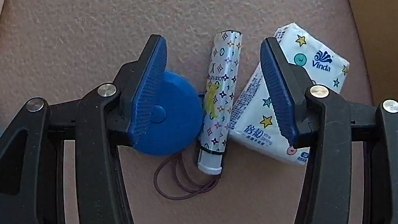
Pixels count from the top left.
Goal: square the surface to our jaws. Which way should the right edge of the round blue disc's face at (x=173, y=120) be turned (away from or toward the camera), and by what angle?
Turn it toward the camera by 10 deg.
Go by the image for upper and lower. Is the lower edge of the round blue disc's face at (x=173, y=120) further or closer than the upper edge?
Further.
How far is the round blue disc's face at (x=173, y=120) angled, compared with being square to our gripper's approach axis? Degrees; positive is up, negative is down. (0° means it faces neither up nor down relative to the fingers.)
36
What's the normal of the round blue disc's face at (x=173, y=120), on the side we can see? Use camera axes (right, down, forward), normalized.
x=0.14, y=0.18, z=-0.97
